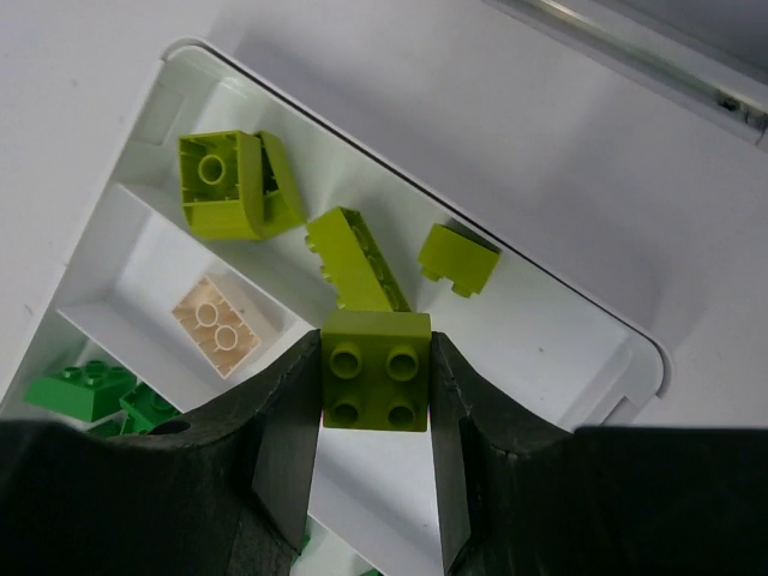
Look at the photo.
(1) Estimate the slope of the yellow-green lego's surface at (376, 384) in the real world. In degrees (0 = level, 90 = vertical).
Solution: 16°
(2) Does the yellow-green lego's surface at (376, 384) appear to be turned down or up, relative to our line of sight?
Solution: down
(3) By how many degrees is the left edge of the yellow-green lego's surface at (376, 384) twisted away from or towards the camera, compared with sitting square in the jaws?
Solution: 1° away from the camera
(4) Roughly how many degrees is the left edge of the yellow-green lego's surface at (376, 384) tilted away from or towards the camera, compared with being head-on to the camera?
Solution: 4° away from the camera
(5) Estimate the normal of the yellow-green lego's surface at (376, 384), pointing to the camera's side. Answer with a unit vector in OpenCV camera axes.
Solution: x=-0.05, y=0.27, z=-0.96
